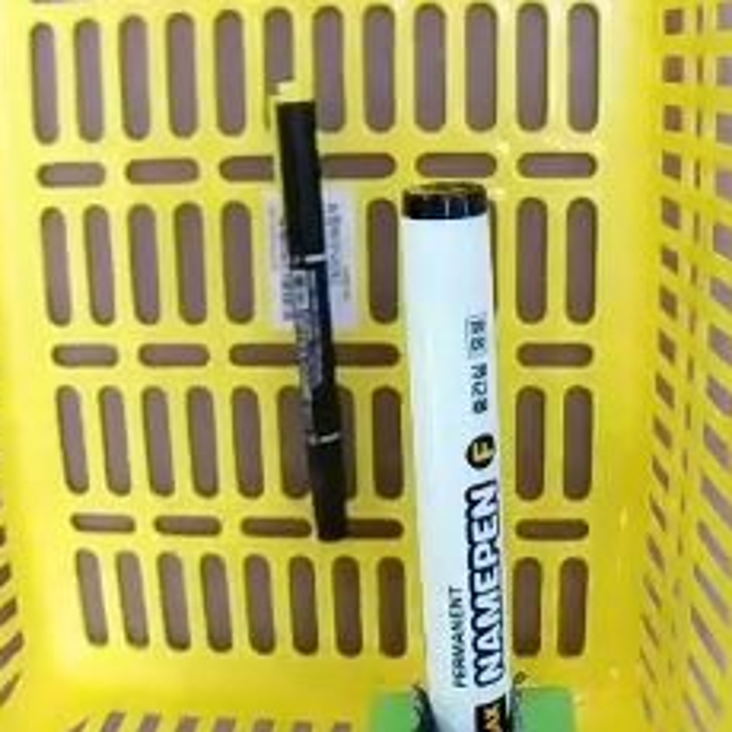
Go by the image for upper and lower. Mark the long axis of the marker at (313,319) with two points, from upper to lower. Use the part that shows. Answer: (296,98) and (332,540)
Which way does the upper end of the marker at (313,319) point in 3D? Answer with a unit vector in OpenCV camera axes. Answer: [-0.07, -0.96, -0.28]
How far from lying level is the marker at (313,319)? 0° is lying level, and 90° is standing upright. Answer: 2 degrees
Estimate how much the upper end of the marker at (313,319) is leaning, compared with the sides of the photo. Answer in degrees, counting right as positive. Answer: -5
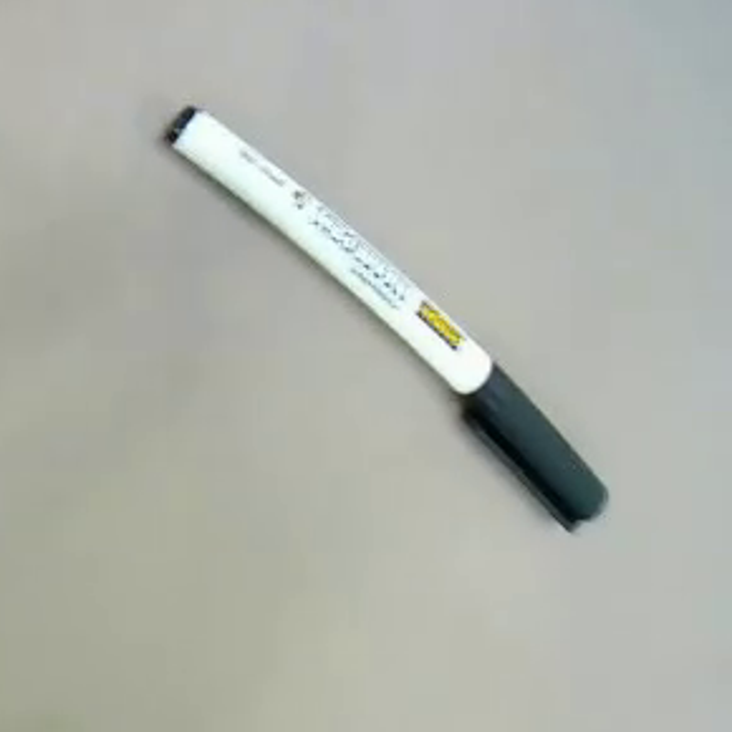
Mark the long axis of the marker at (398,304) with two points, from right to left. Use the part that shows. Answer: (594,516) and (178,116)
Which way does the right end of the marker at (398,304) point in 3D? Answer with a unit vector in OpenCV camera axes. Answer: [0.71, 0.64, 0.28]
